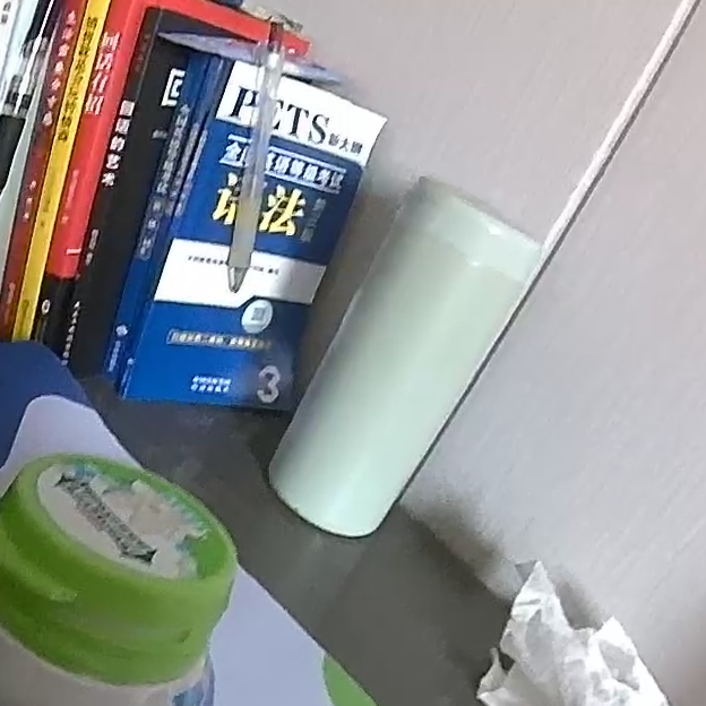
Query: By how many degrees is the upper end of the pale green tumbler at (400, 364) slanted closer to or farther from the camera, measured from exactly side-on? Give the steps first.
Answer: Ends: upper (483, 205); lower (314, 524)
Axis, lower to upper (right, down, forward): (0.42, -0.85, -0.31)
Result: 18 degrees closer to the camera
